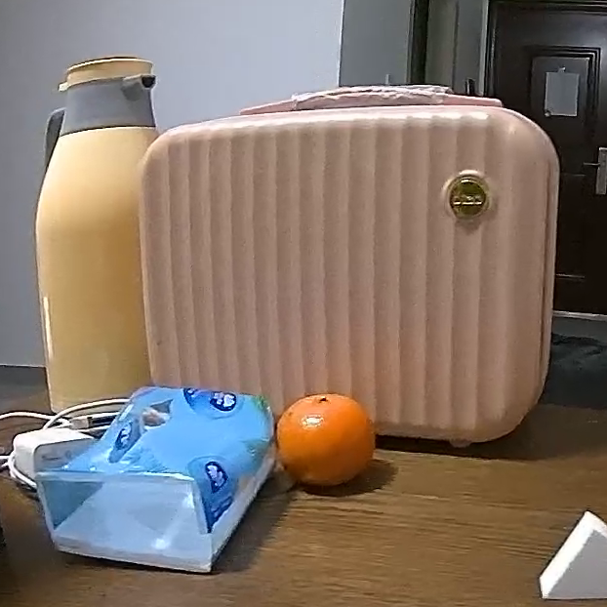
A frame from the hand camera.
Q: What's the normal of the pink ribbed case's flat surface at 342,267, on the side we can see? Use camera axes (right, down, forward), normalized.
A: (-0.40, 0.17, -0.90)
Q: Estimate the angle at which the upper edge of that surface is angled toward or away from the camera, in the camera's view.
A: 8° toward.
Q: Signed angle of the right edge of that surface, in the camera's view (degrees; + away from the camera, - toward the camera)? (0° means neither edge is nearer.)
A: -21
